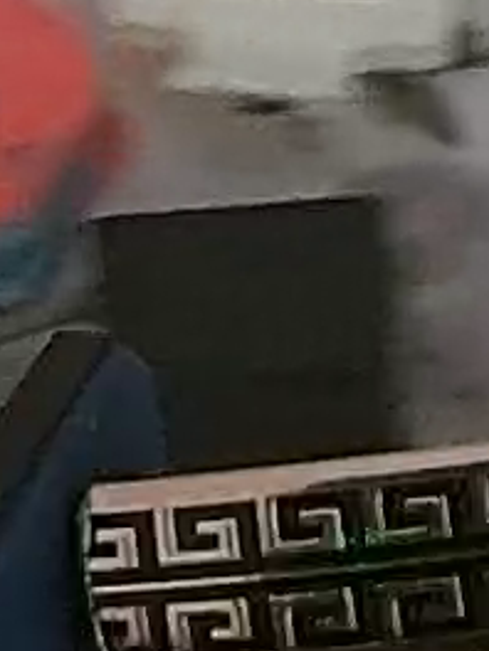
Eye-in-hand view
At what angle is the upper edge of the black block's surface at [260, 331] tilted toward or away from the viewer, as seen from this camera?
away by 5 deg
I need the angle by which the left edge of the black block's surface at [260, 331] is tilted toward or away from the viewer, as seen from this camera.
away by 7 deg
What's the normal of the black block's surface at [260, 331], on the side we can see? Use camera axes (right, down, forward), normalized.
[-0.14, -0.10, -0.99]
